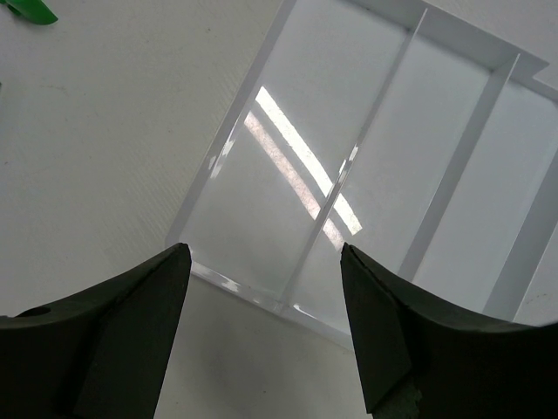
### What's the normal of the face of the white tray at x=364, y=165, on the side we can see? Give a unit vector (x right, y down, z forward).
[0.01, -0.03, -1.00]

